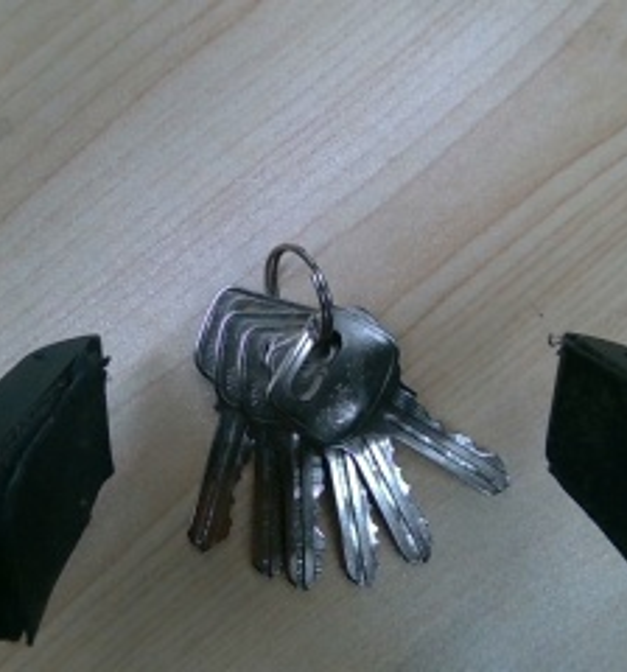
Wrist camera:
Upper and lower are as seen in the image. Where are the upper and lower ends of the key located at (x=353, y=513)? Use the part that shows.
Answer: (x=338, y=446) and (x=368, y=584)
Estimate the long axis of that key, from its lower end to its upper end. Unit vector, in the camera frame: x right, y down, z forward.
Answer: (-0.21, -0.98, 0.01)
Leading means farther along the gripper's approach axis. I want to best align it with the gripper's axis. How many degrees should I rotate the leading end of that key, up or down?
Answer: turn it down by 71°
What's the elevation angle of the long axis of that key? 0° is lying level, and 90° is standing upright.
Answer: 2°
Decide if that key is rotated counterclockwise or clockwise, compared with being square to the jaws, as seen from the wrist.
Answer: counterclockwise
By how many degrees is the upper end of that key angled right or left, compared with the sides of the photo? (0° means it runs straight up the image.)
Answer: left by 12°
